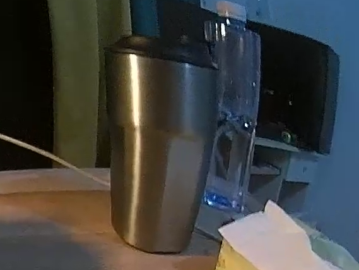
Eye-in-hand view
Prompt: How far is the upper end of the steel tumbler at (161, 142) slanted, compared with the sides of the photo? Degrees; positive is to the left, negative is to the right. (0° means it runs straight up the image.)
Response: -1

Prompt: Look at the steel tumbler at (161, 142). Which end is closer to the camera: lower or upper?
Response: The upper end

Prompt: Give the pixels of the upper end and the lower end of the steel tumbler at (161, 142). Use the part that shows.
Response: (155, 32) and (153, 253)

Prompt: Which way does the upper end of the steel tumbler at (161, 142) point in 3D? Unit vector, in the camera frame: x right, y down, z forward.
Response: x=0.10, y=-0.97, z=-0.23

